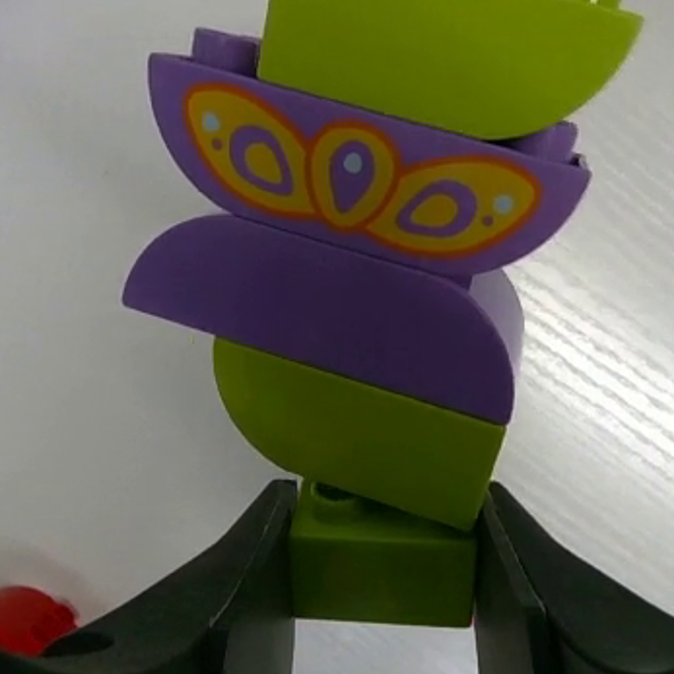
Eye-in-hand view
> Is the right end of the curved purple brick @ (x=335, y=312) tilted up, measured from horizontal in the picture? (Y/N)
N
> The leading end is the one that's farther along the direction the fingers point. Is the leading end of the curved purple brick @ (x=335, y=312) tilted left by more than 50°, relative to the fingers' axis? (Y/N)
Y
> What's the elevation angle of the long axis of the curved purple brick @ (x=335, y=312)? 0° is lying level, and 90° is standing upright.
4°
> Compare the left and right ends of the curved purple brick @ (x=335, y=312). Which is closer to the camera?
right
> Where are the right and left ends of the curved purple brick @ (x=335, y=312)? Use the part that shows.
(x=524, y=373) and (x=137, y=248)
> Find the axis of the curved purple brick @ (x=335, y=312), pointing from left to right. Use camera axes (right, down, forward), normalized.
x=0.93, y=0.30, z=-0.20
